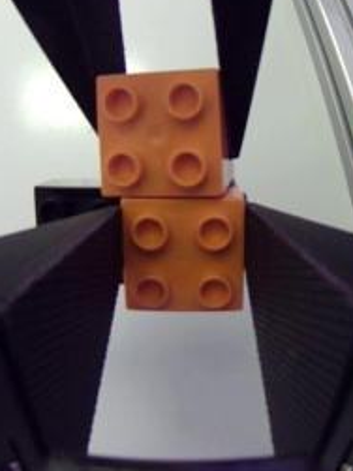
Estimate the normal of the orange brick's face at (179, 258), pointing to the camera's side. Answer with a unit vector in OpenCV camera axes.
[-0.10, 0.29, -0.95]
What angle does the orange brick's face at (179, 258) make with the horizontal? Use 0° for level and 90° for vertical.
30°
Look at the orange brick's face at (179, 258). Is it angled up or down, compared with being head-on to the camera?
down
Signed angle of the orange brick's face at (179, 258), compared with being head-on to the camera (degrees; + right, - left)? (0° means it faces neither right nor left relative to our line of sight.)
-6
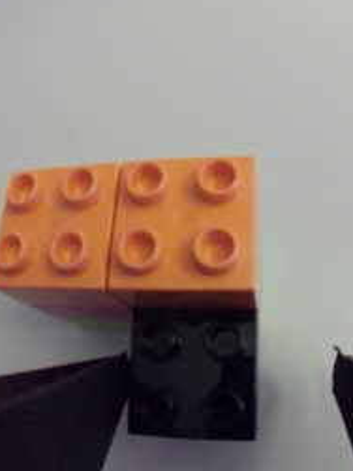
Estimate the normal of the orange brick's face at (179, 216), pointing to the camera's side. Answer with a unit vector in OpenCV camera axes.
[-0.20, -0.32, -0.93]
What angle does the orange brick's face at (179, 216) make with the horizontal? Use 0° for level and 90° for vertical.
3°
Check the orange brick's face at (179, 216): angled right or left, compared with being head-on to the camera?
left
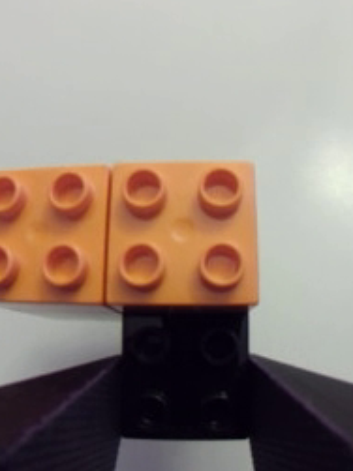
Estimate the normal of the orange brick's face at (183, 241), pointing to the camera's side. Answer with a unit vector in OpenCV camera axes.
[-0.07, -0.17, -0.98]
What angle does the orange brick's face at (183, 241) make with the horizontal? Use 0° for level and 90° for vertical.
17°
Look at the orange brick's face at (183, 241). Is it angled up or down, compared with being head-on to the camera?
up
